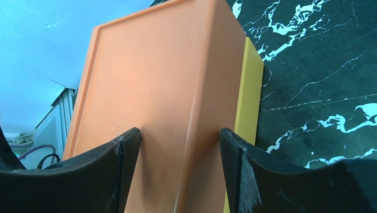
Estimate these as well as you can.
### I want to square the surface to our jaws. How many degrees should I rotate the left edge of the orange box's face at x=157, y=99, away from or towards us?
Turn it 32 degrees towards us

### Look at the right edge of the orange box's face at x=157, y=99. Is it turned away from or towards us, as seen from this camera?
Towards us

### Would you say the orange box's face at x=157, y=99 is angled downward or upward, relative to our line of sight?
Upward

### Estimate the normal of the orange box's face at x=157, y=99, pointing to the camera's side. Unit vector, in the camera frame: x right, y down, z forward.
(-0.53, -0.20, -0.83)

